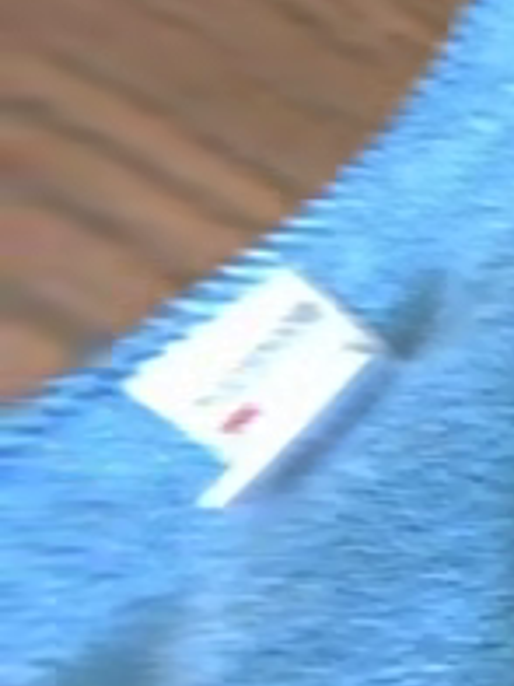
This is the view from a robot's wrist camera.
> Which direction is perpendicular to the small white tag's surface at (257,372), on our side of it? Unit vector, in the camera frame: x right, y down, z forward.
[-0.19, -0.08, -0.98]
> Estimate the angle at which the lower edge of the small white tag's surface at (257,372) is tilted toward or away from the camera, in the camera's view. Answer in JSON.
{"direction": "toward", "degrees": 3}
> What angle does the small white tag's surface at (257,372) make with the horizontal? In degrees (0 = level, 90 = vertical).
1°
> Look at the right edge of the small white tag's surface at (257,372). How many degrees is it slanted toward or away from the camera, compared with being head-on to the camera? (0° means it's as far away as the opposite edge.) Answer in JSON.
{"direction": "toward", "degrees": 11}
